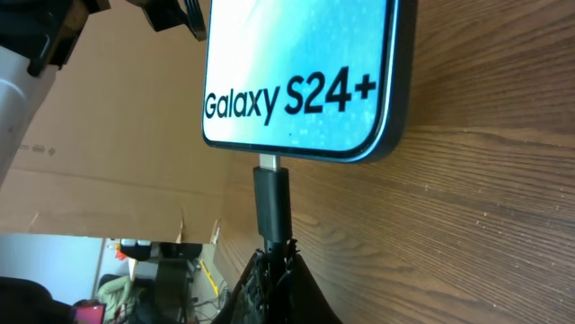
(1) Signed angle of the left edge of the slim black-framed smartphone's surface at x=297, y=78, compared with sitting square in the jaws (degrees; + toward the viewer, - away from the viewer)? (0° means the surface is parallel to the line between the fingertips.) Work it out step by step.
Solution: Normal (right, down, forward): [-0.70, -0.04, -0.71]
Line between the fingertips: [1.00, 0.01, 0.00]
Result: -44
